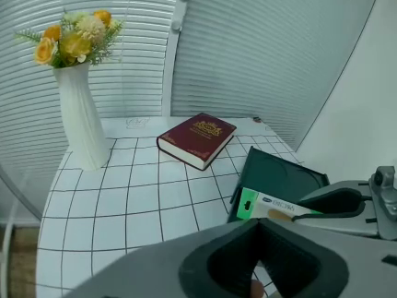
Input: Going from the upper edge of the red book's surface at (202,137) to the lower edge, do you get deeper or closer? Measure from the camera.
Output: closer
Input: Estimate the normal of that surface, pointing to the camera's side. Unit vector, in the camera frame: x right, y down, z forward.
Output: (0.08, -0.77, -0.63)
